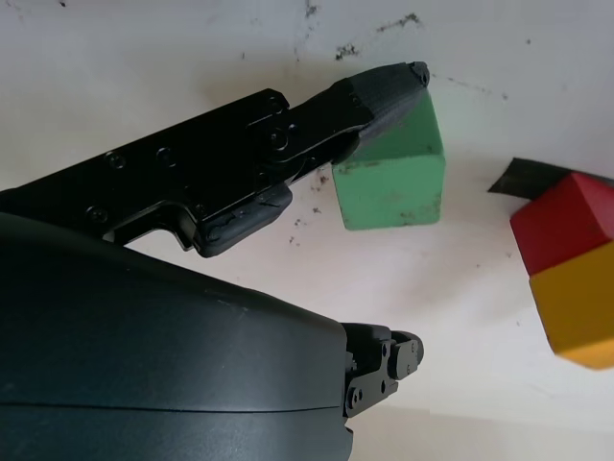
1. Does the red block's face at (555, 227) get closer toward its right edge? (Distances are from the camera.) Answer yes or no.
yes
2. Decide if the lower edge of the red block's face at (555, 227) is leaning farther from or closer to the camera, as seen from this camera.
closer to the camera
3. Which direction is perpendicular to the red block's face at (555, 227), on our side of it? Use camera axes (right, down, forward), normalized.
(-0.94, -0.24, -0.24)
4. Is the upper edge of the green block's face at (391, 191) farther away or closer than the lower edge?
closer
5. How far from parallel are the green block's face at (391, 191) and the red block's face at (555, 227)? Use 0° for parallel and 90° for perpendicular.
90°
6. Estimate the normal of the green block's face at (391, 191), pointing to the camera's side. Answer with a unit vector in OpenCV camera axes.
(-0.04, 0.79, -0.61)
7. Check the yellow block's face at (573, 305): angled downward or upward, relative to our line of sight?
upward
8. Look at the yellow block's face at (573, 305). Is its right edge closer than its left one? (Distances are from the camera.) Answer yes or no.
yes
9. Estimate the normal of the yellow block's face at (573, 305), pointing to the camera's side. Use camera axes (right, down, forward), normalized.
(-0.90, -0.30, -0.31)
